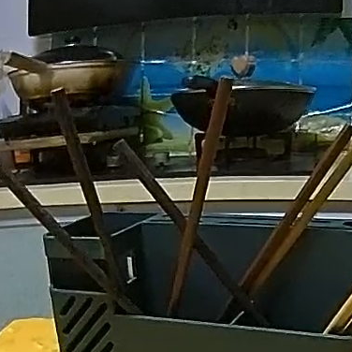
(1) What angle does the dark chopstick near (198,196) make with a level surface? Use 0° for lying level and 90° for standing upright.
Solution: 71 degrees.
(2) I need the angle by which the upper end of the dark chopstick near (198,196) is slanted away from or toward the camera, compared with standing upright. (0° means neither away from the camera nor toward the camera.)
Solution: Toward by 13 degrees.
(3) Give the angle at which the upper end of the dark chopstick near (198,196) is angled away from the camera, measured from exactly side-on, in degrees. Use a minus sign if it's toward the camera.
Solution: -21
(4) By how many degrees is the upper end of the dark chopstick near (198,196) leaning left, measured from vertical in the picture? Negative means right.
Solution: -13
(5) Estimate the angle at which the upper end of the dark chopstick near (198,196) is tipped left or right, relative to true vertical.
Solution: Right by 15 degrees.
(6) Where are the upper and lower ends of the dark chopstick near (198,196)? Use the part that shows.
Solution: (228,77) and (172,316)
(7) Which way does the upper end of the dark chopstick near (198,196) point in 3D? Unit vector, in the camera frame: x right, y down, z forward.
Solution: (0.19, -0.93, -0.32)
